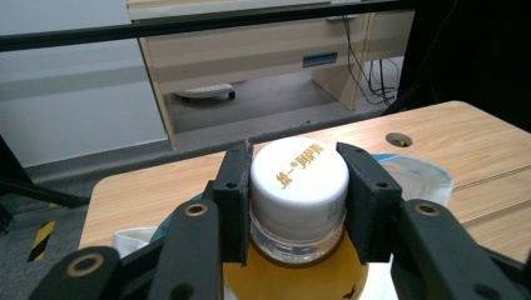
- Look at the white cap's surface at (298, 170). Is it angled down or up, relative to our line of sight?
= up
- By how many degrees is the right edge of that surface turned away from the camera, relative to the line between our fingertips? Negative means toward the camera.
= -2
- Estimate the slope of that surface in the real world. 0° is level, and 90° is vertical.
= 5 deg
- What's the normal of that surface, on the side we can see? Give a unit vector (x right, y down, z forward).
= [-0.03, -0.76, -0.65]
